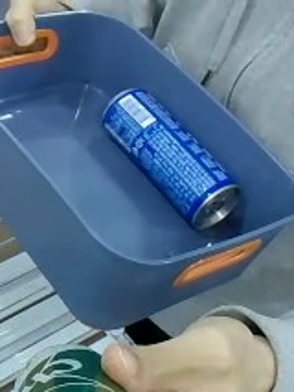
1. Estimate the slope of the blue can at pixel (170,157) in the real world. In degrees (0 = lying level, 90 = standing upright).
1°
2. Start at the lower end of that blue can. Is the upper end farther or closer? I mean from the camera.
Farther
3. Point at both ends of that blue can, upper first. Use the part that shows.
(112,100) and (226,217)
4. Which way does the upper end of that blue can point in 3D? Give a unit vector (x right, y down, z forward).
x=-0.59, y=-0.67, z=0.45
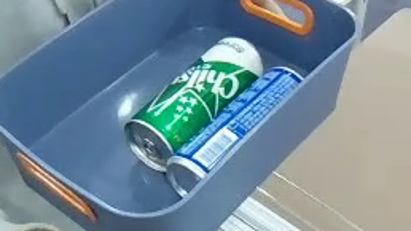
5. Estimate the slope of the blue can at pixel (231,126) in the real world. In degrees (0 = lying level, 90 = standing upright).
0°
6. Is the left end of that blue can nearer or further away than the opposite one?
Nearer
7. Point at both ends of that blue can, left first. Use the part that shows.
(170,184) and (294,69)
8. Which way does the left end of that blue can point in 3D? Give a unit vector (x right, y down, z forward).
x=-0.63, y=0.58, z=-0.51
